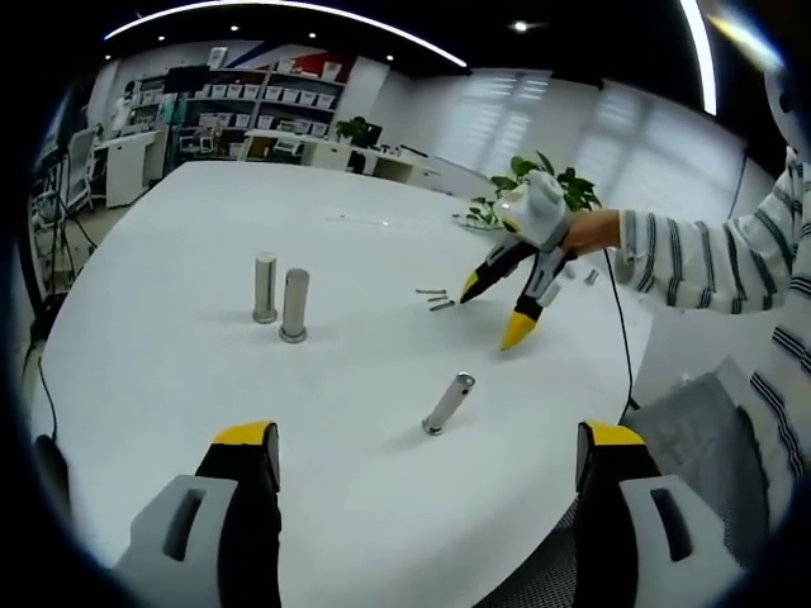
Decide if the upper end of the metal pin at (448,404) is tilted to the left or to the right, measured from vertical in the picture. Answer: right
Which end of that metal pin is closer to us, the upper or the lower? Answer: upper
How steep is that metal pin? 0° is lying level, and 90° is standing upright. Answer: 89 degrees
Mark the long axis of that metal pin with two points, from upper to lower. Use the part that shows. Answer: (469,374) and (427,433)
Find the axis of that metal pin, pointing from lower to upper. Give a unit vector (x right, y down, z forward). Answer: (0.30, -0.80, -0.52)
